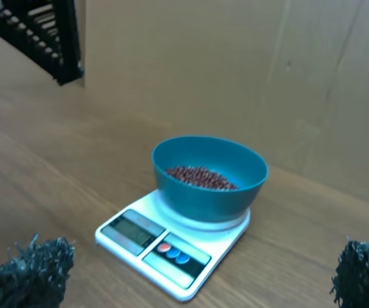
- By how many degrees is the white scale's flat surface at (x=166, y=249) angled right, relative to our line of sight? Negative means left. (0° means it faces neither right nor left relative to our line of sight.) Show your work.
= Normal (right, down, forward): (0.06, -0.86, -0.51)
Result: 1
